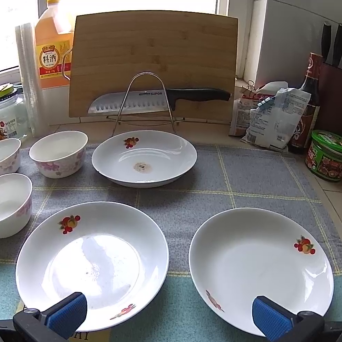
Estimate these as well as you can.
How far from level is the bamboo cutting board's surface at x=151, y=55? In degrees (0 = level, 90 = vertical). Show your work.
Normal (right, down, forward): [0.01, 0.20, -0.98]
Up: [0.04, -0.83, -0.56]
Result: 68 degrees.
